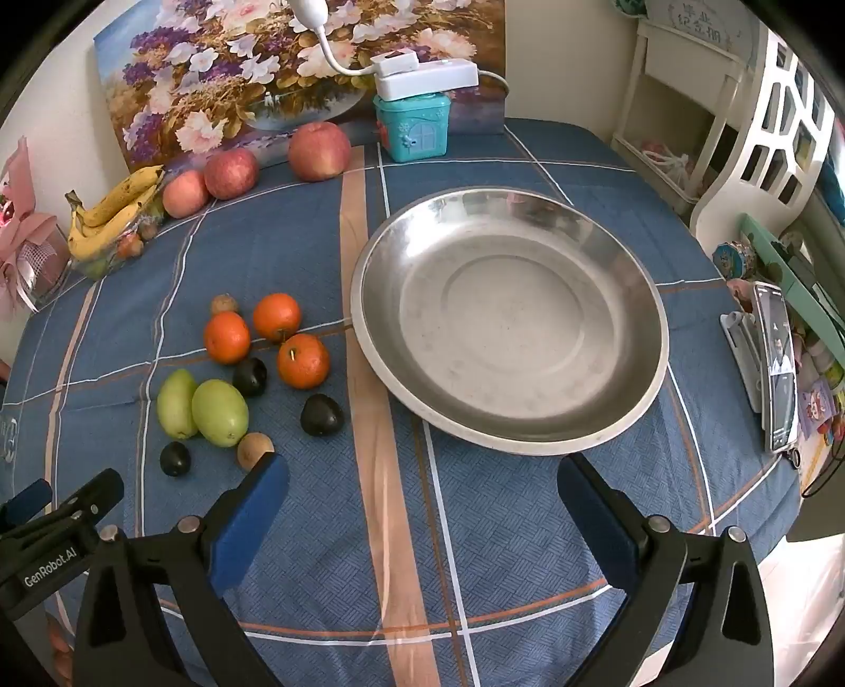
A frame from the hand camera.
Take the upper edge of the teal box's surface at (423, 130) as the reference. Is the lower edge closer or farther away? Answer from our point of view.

Farther away

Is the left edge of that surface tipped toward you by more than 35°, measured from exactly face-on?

No

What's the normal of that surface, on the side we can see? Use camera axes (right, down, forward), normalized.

[0.35, 0.83, -0.44]

